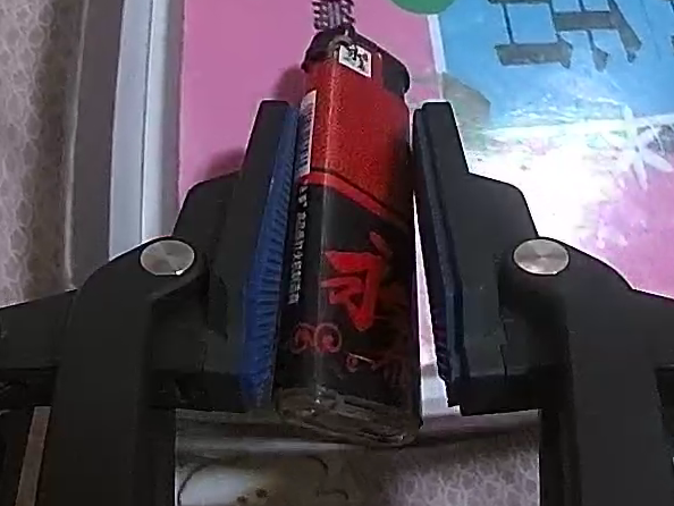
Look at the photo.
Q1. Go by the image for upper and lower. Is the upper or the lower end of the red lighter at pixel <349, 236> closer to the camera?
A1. Lower.

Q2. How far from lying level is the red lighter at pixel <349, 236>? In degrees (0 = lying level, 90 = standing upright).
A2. 16 degrees.

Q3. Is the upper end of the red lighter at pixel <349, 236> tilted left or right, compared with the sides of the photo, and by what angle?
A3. 1 degree right.

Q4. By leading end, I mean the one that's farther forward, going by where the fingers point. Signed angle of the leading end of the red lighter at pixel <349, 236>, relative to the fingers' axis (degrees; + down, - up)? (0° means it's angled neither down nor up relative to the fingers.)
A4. -24

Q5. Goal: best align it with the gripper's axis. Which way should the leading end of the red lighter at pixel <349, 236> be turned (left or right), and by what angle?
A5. Turn it 1 degree left.

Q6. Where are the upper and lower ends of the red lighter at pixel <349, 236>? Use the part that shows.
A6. <354, 25> and <346, 444>

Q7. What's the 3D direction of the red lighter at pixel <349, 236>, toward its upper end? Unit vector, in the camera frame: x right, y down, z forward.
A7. x=0.03, y=-0.91, z=0.42

